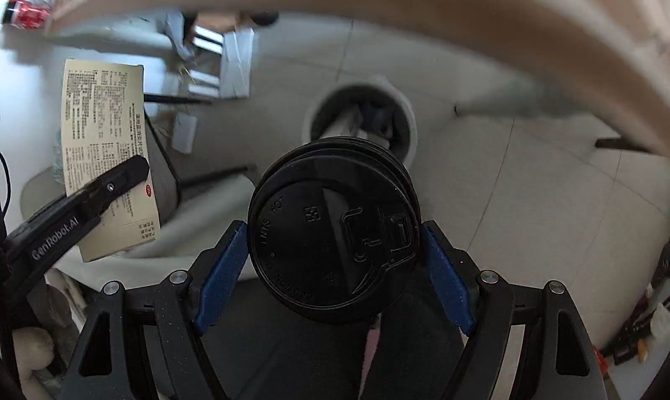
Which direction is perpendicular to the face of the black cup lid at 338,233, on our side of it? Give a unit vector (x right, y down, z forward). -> [-0.08, 0.20, -0.98]
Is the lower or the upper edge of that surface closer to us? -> Upper
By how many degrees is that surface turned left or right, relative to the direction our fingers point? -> Left by 5°
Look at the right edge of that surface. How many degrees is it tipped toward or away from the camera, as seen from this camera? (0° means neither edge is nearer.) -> Toward by 4°
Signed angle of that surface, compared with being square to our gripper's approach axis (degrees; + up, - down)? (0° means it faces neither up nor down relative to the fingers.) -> 13
